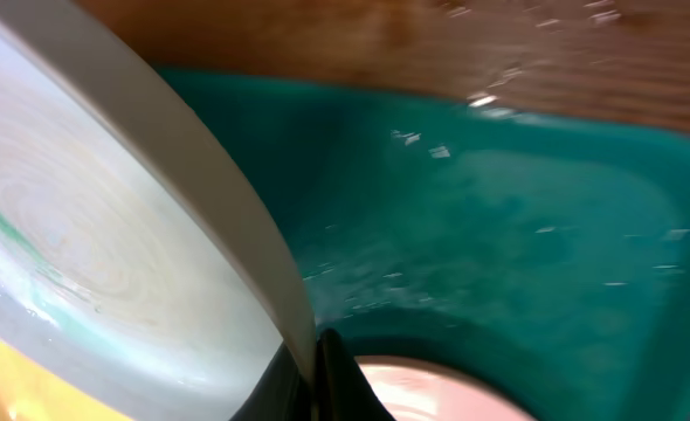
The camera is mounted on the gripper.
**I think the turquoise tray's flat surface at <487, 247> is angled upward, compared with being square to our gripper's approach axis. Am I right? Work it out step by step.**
Normal (right, down, forward): x=-0.20, y=0.23, z=-0.95
Fingers: x=-0.07, y=-0.42, z=0.91
Result: Yes.

